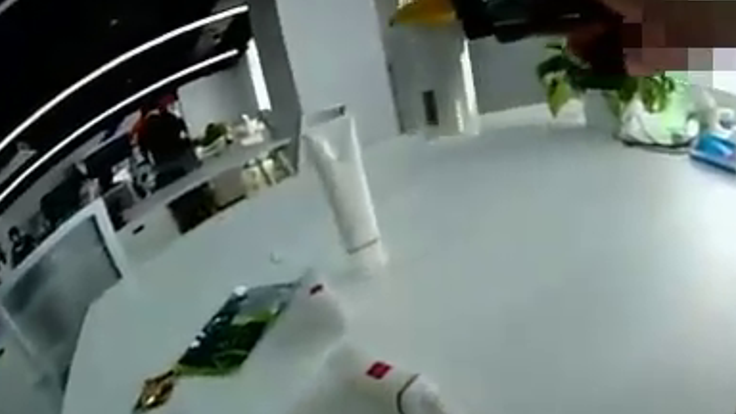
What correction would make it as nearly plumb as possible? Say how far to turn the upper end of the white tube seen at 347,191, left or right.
Turn it 2 deg right.
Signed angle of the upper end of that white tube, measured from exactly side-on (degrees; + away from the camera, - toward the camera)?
-13
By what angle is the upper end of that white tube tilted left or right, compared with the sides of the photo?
18 deg left.
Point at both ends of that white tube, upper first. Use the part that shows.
324,117 and 372,265
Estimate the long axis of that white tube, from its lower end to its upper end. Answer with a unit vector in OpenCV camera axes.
x=-0.30, y=-0.92, z=-0.27
